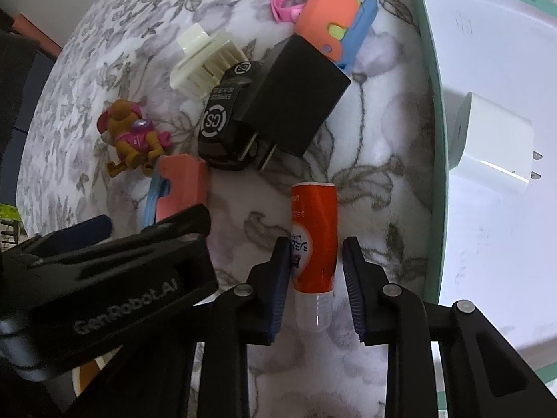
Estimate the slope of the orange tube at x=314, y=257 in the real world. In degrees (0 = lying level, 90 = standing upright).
9°.

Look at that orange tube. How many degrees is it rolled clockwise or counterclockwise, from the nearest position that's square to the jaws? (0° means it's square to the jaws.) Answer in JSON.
{"direction": "CW", "degrees": 1}

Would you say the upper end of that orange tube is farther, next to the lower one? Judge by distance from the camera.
No.

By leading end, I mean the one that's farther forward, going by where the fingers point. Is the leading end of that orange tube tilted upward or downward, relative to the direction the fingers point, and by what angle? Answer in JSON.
{"direction": "up", "degrees": 74}

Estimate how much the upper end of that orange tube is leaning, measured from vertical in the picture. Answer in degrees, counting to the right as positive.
1

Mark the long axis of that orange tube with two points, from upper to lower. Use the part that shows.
x=315, y=182 and x=312, y=330

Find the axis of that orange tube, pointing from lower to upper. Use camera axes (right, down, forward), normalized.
[0.01, -0.99, -0.10]

